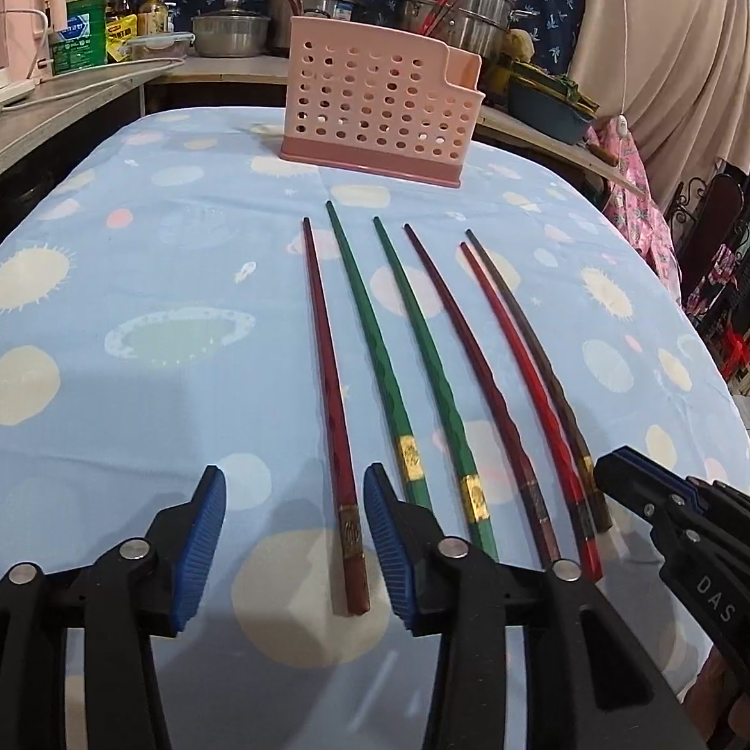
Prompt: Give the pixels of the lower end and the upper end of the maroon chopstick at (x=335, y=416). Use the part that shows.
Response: (x=358, y=614) and (x=305, y=218)

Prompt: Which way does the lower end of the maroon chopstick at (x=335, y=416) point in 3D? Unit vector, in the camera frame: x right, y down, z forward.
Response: [0.18, 0.79, -0.58]

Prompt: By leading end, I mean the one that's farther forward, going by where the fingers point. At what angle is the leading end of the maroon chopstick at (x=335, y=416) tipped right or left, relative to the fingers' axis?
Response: 4° left.

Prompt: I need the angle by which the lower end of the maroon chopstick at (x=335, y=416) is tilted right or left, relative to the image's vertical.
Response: 8° right.

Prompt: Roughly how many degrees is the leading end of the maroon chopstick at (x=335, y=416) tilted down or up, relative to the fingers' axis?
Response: 36° up.

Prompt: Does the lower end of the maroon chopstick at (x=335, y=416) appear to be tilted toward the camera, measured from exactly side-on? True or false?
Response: True.

